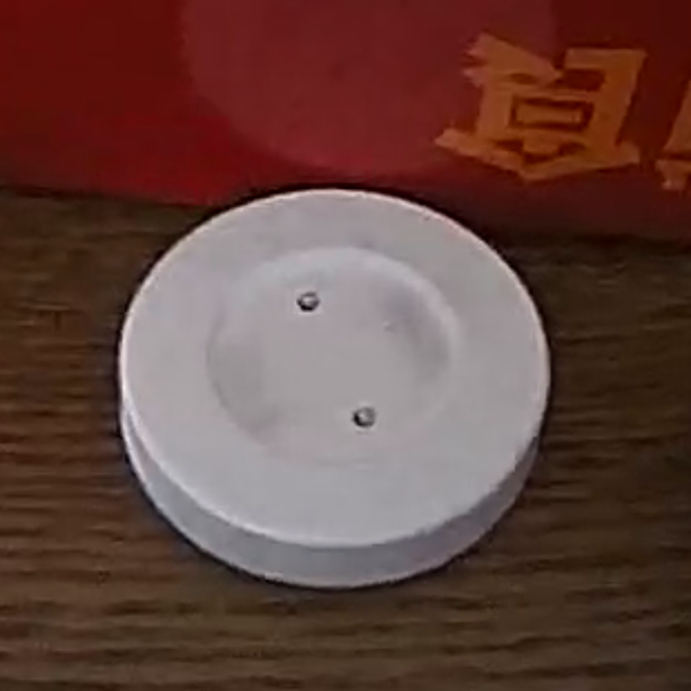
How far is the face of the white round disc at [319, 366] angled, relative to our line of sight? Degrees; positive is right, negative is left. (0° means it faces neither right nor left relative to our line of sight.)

2

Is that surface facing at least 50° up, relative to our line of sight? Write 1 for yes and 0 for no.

0

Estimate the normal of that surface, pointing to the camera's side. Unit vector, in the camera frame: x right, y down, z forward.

x=0.04, y=-0.52, z=-0.85

